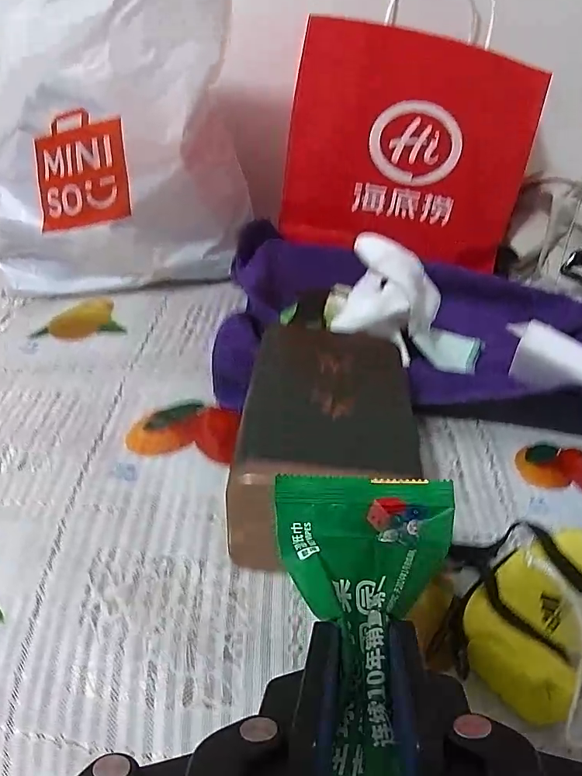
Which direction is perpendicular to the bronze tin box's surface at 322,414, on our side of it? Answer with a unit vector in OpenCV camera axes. (0.07, -0.80, -0.60)
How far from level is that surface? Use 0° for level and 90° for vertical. 1°
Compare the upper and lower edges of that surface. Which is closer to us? lower
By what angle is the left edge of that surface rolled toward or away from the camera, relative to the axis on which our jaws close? 9° toward
